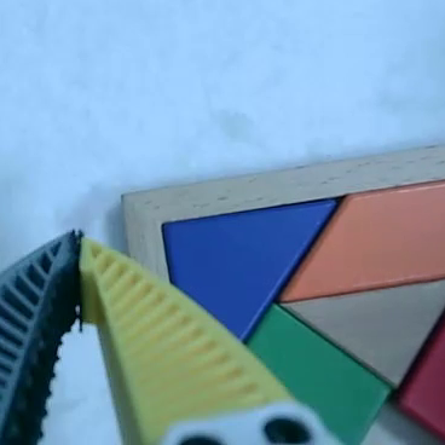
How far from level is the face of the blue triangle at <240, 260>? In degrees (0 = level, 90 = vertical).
1 degree.
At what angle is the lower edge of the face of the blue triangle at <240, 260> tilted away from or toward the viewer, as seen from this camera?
5 degrees toward.
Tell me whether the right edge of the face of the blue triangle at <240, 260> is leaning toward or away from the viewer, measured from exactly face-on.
Away.
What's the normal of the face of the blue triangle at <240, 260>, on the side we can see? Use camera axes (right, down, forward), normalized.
(0.16, -0.15, -0.97)
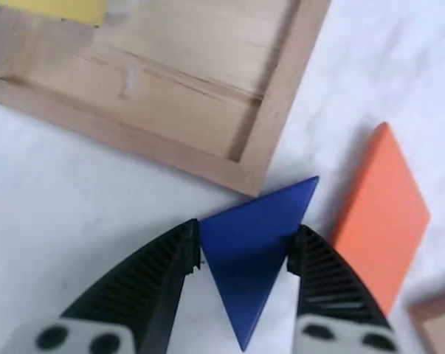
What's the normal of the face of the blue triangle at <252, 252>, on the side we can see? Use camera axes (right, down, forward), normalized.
(-0.13, 0.06, -0.99)
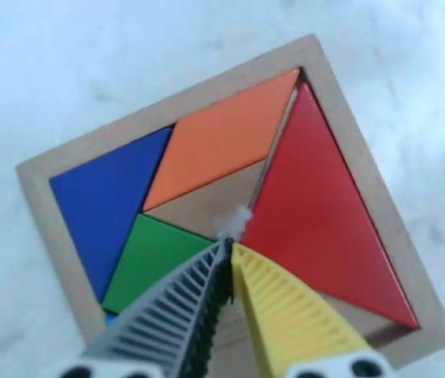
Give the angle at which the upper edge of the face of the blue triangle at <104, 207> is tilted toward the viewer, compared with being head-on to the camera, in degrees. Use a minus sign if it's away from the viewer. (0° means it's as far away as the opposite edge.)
-1
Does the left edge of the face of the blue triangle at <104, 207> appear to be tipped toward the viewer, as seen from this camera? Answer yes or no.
No.
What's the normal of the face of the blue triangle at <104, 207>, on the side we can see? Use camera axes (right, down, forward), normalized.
(-0.09, -0.06, -0.99)
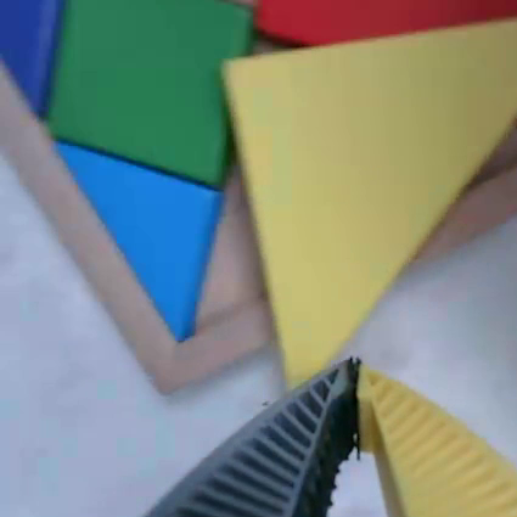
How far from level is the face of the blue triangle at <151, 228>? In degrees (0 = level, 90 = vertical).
3 degrees.
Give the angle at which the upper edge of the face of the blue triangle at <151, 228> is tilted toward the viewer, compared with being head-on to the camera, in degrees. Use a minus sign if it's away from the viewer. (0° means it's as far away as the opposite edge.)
6
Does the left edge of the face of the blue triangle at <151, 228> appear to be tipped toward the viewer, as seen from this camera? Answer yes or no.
No.
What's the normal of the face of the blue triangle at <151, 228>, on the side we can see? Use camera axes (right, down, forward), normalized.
(-0.28, 0.15, -0.95)
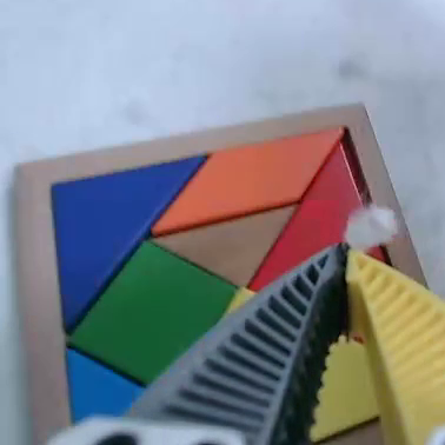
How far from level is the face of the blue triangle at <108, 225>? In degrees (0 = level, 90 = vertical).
1 degree.
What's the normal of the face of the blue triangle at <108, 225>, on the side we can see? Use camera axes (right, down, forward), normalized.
(-0.05, -0.31, -0.95)
